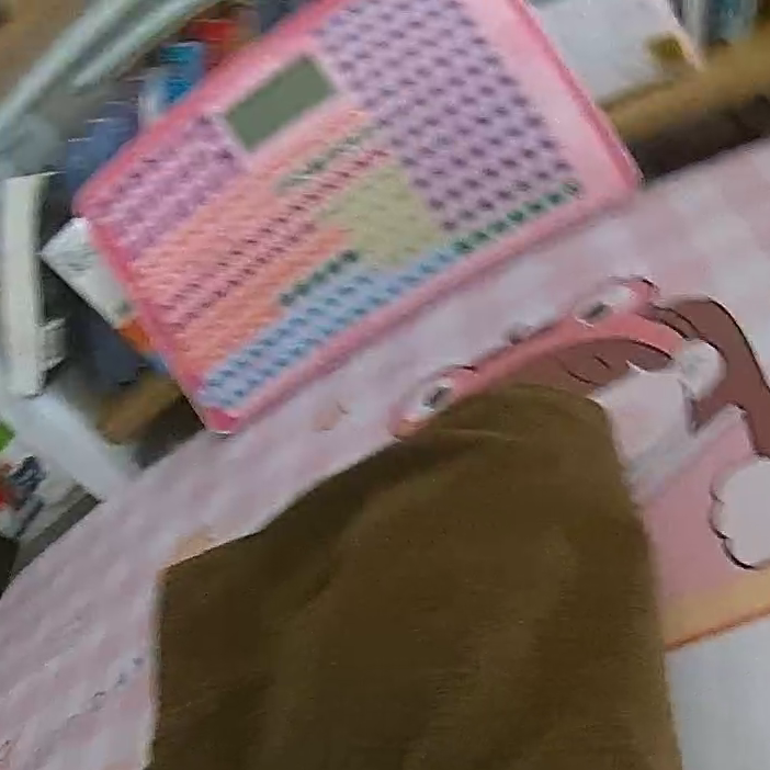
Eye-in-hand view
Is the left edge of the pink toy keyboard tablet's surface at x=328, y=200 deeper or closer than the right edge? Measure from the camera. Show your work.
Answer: Normal (right, down, forward): (-0.30, 0.15, -0.94)
Result: Deeper.
